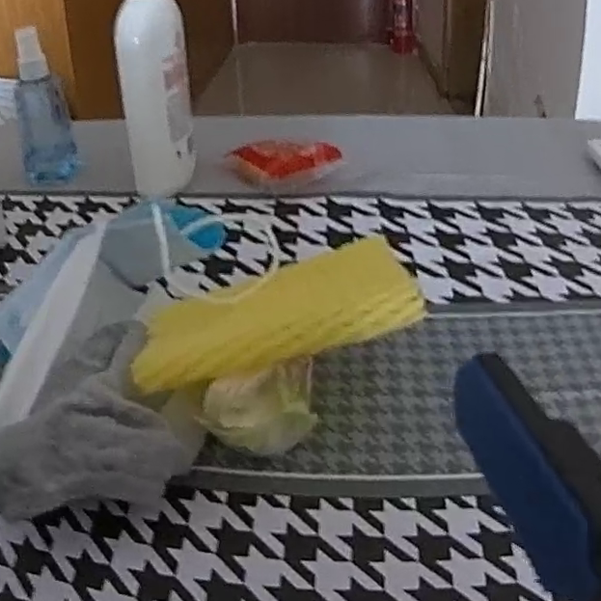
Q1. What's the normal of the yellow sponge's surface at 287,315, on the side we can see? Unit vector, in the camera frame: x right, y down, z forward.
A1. (-0.28, -0.82, -0.50)

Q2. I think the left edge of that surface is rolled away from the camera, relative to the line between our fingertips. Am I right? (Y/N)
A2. Y

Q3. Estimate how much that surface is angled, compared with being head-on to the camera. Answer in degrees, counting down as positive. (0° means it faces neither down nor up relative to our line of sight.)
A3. -57

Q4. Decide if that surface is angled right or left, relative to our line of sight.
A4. left

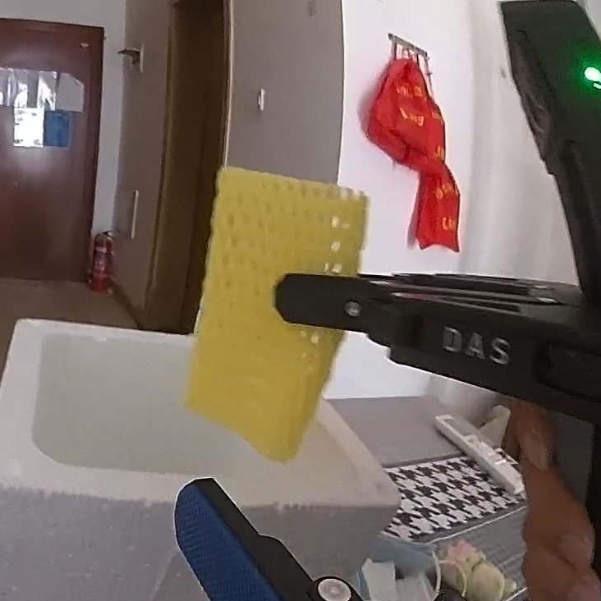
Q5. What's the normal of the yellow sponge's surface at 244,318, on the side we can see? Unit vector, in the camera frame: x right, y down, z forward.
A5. (-0.38, 0.03, -0.92)

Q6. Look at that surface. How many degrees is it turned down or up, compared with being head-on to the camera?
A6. 4° down

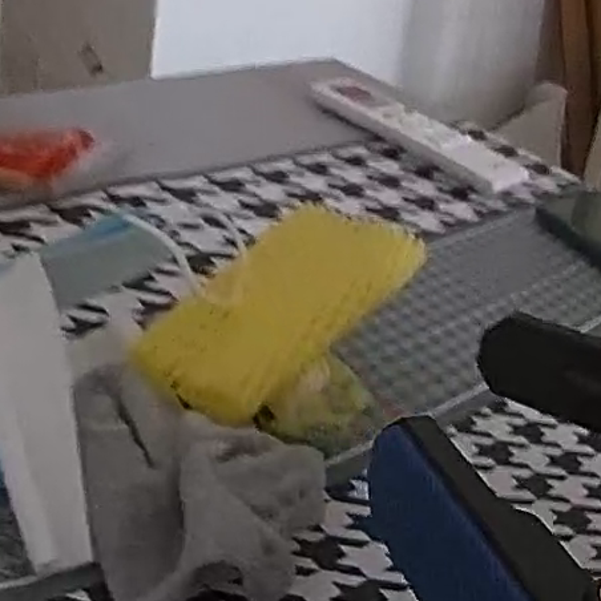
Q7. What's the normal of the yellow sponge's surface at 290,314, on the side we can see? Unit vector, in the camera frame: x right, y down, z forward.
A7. (-0.13, -0.77, -0.63)

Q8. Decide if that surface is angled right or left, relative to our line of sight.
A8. left

